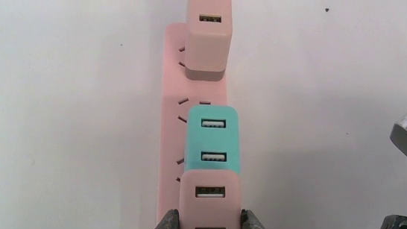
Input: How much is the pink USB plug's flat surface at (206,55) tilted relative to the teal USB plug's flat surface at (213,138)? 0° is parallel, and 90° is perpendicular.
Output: 83 degrees.
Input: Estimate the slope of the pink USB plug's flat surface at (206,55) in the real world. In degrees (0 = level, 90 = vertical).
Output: 81 degrees.
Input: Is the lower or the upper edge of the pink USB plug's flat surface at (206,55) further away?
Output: The lower edge.
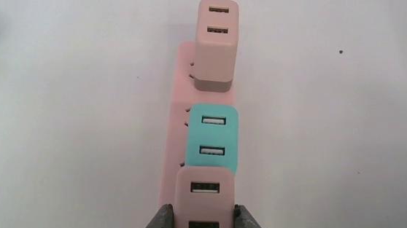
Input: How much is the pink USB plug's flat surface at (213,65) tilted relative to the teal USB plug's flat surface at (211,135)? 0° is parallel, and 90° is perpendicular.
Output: 70 degrees.
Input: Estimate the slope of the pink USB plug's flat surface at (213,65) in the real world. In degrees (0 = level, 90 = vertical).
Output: 76 degrees.
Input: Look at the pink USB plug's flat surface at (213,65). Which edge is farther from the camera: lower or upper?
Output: The lower edge.
